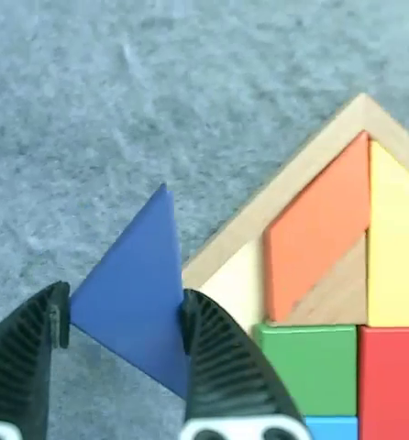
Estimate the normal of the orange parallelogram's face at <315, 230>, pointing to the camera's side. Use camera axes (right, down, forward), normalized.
(0.08, 0.08, -0.99)
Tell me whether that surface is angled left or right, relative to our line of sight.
Right.
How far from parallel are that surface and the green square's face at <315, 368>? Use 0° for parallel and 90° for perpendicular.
1°.
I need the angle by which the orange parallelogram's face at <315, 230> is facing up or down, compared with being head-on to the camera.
Down by 6°.
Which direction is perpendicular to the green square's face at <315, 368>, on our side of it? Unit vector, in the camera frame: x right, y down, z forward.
(0.08, 0.09, -0.99)
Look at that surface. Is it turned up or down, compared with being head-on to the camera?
Down.
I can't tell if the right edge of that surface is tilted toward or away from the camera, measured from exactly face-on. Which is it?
Away.
